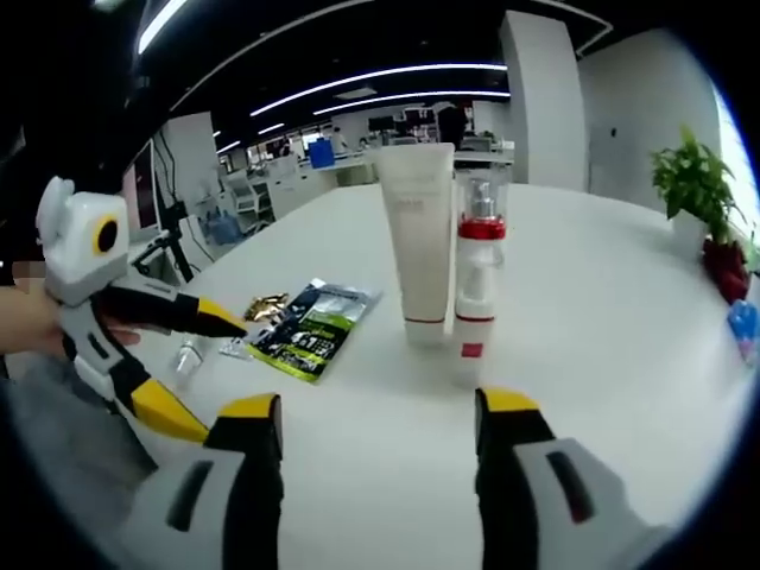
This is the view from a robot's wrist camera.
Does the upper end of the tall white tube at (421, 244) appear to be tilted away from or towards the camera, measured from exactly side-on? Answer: Towards.
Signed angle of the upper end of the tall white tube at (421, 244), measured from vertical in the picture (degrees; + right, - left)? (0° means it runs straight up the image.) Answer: -5
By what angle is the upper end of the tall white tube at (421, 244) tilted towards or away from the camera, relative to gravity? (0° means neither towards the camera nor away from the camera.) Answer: Away by 4 deg.
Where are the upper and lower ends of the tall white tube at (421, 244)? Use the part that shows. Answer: (410, 144) and (426, 344)
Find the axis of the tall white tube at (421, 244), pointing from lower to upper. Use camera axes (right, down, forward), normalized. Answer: x=-0.13, y=-0.87, z=-0.47
